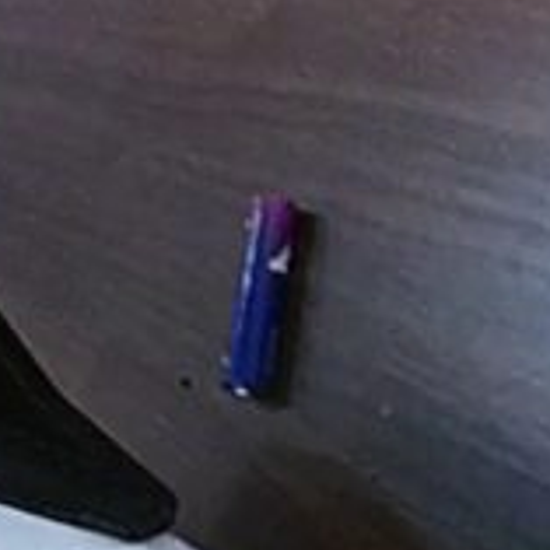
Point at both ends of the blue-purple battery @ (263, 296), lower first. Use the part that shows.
(246, 397) and (281, 196)
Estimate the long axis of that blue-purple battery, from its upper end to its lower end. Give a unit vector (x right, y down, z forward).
(-0.16, 0.96, -0.25)
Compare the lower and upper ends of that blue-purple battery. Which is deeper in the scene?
the upper end
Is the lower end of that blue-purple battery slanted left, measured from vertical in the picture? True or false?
true
